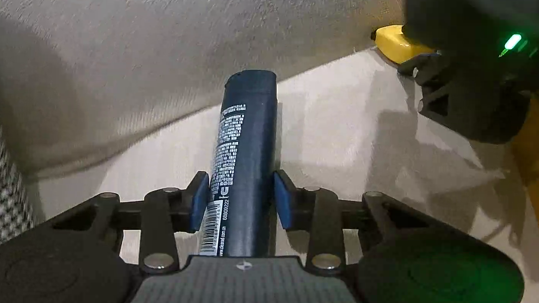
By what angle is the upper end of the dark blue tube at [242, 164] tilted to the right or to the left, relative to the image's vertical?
Right by 5 deg.
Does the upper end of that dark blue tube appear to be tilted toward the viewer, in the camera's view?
No.
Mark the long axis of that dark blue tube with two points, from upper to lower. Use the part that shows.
[251, 68] and [234, 259]
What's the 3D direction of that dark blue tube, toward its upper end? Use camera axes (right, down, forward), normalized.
[0.04, -0.93, 0.37]
